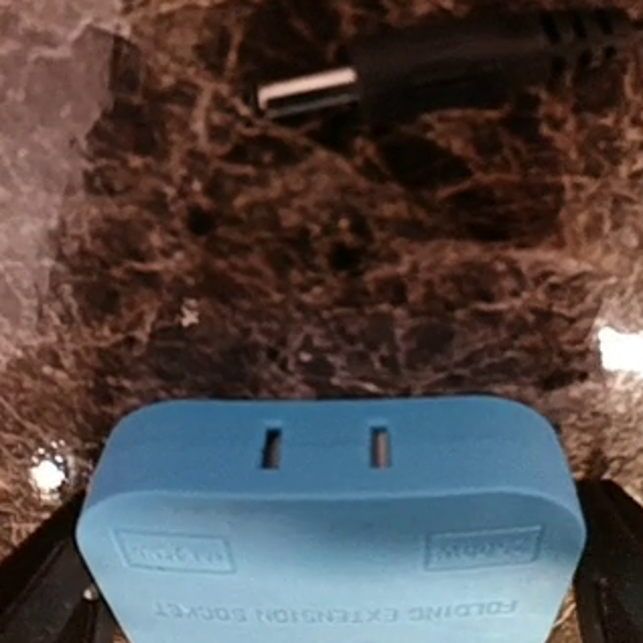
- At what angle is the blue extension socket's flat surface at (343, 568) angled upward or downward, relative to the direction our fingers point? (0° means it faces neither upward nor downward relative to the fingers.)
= upward by 5 degrees
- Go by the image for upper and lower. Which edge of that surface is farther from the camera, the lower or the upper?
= the lower edge
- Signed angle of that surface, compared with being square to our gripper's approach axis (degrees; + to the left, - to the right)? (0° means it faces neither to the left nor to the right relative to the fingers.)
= 1
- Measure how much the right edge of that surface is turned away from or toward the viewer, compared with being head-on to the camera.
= toward the viewer by 1 degree
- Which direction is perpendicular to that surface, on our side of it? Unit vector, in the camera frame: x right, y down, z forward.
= x=-0.03, y=0.54, z=-0.84
